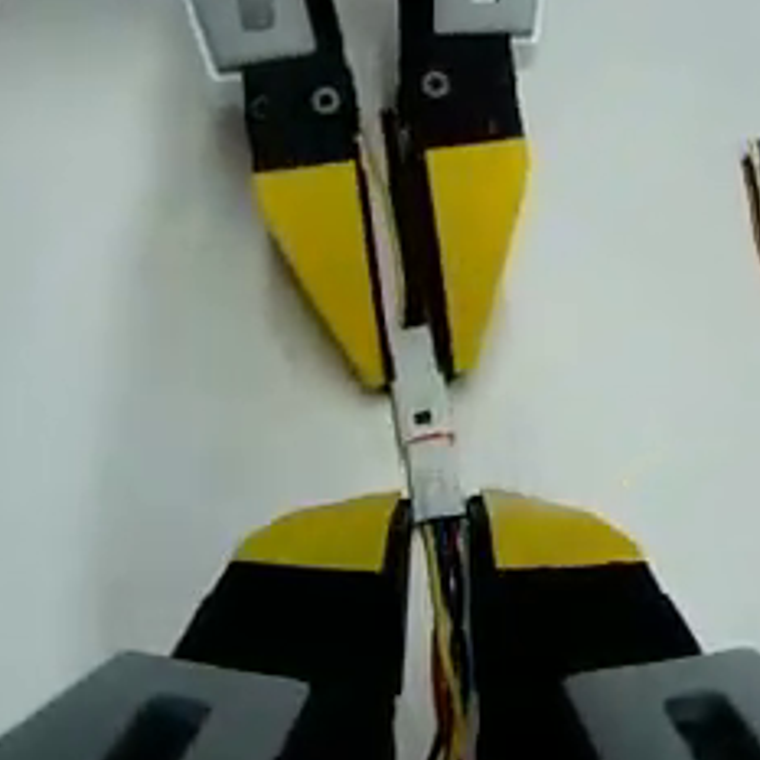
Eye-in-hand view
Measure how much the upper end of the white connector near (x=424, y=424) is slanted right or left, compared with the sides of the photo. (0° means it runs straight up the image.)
Left by 9°
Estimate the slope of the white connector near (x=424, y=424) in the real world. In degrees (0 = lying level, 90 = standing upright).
4°
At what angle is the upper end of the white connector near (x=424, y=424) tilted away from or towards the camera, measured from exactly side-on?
Away from the camera by 17°
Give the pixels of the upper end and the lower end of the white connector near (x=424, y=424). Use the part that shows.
(x=408, y=327) and (x=440, y=520)
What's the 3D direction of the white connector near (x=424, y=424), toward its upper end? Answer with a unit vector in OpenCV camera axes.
(-0.12, -0.93, 0.36)
